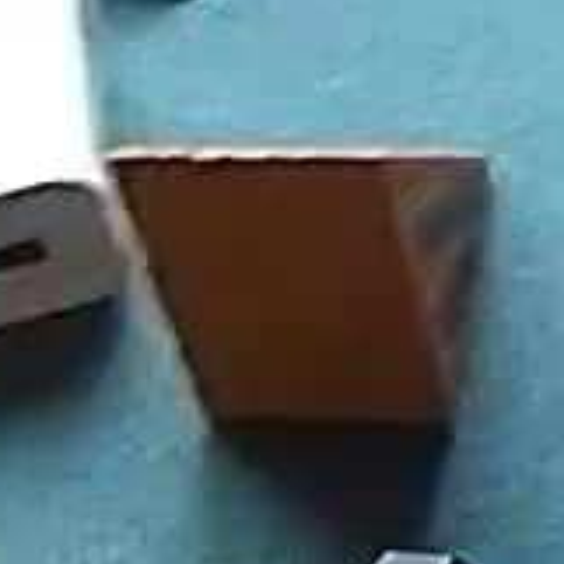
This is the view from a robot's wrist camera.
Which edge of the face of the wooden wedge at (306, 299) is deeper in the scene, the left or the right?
The left edge
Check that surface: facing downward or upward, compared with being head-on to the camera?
Downward
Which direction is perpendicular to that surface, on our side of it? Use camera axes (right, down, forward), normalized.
[-0.16, 0.74, -0.65]
